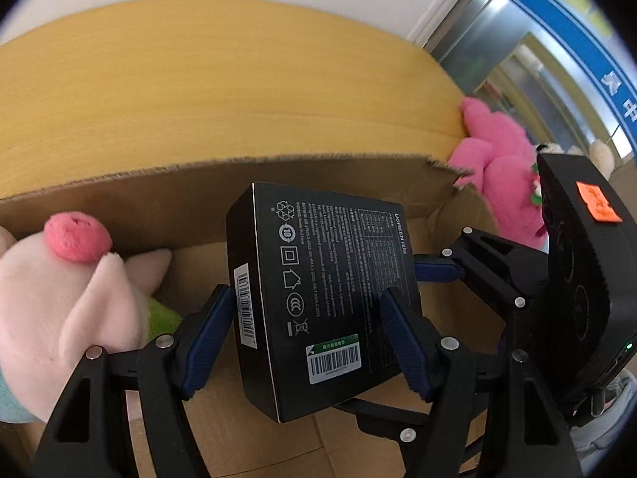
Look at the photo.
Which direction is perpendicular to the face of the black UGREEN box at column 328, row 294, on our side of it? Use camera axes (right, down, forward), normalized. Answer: [0.56, -0.23, -0.80]
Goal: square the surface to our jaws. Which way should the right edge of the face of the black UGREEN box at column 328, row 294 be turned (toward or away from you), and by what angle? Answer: Turn it 31° toward me.
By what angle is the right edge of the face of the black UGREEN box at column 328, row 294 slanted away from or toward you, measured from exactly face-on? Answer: 36° away from me.
